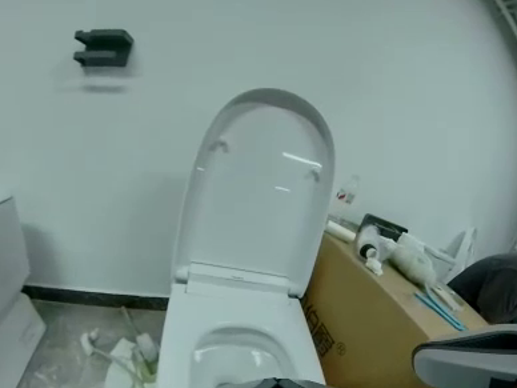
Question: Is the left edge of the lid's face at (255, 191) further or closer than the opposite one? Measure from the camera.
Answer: Closer

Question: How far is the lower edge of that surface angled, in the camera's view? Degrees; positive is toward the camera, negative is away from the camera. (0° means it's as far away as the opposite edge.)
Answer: -1

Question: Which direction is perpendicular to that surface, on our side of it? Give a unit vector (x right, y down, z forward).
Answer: x=0.18, y=0.03, z=-0.98

